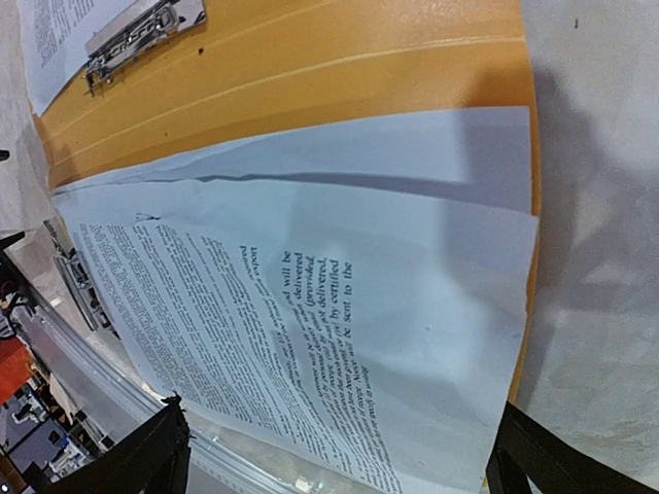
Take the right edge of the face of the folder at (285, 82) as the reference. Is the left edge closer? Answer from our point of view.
No.

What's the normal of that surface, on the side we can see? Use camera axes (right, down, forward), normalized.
(-0.41, 0.43, -0.81)

